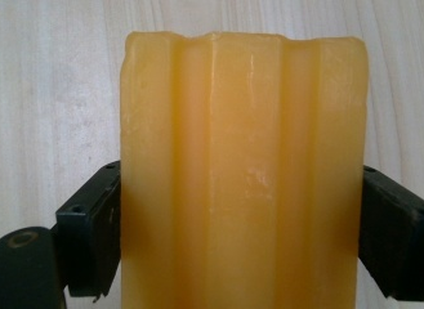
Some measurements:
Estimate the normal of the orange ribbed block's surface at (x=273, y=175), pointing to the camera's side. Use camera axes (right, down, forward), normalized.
x=0.09, y=0.02, z=-1.00
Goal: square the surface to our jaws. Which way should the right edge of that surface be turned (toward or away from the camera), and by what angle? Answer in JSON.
{"turn": "toward", "degrees": 4}
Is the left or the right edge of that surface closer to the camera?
The left edge.
